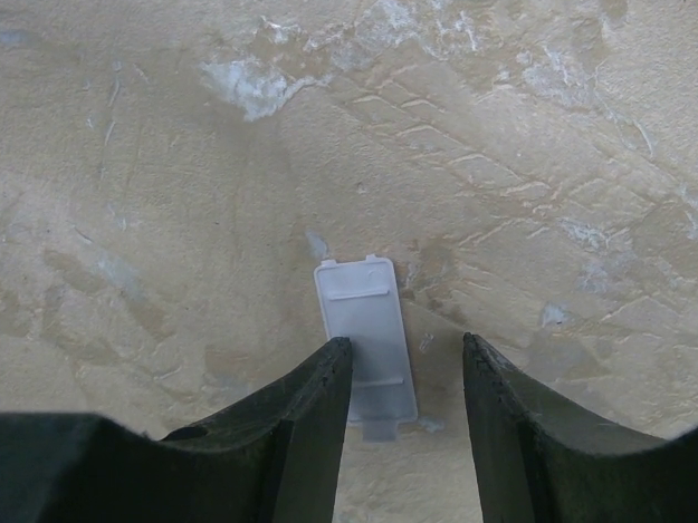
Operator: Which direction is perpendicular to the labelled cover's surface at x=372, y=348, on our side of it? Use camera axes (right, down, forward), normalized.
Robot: (-0.11, 0.29, -0.95)
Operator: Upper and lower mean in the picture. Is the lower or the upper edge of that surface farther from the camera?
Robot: lower
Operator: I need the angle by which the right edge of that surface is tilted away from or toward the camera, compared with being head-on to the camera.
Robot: 4° toward
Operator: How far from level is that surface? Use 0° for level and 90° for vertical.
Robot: 1°
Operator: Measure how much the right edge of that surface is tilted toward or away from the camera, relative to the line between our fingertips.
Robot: 0°
